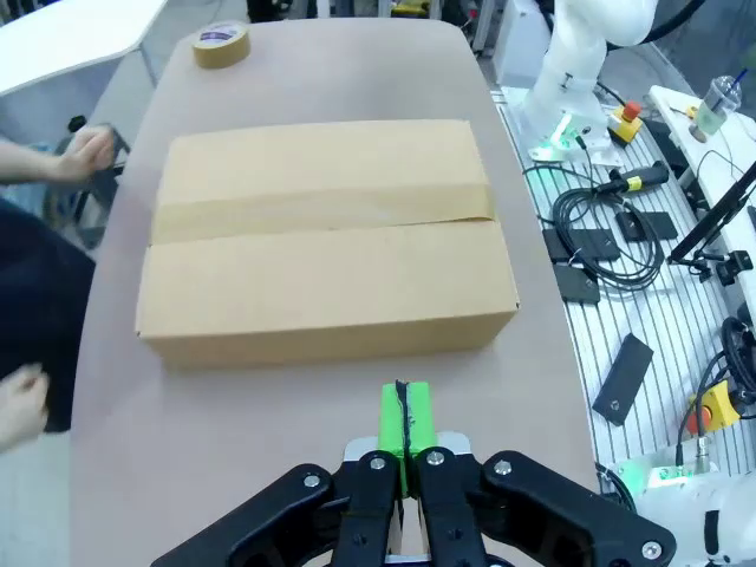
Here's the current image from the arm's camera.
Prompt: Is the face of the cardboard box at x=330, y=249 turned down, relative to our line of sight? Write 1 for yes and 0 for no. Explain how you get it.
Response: Normal (right, down, forward): [0.07, -0.43, -0.90]
Result: 0

